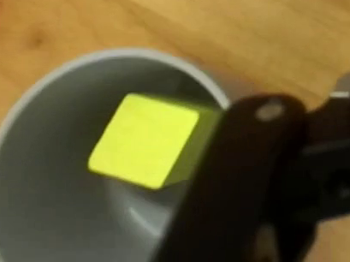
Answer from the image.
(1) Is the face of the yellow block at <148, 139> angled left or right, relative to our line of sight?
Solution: Left
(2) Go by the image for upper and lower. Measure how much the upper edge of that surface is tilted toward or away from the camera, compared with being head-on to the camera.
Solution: 6 degrees toward the camera
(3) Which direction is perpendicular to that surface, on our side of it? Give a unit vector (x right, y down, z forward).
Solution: (-0.44, 0.09, -0.89)
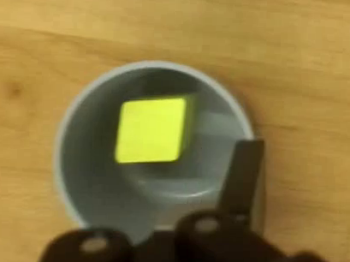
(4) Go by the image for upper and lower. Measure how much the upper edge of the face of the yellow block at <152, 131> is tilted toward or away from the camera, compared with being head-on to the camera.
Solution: 10 degrees toward the camera
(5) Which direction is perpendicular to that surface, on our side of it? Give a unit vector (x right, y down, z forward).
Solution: (-0.20, 0.17, -0.97)
